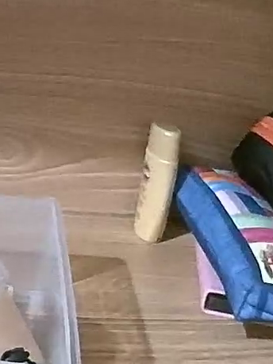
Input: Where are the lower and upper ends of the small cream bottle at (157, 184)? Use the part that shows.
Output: (146, 242) and (165, 125)
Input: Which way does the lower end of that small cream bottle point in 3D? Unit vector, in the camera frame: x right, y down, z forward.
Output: [-0.16, 0.91, 0.38]
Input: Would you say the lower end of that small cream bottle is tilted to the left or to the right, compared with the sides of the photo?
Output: Left.
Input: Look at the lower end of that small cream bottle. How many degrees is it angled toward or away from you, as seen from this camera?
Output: Away by 22 degrees.
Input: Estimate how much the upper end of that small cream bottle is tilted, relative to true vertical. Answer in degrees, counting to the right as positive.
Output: -1
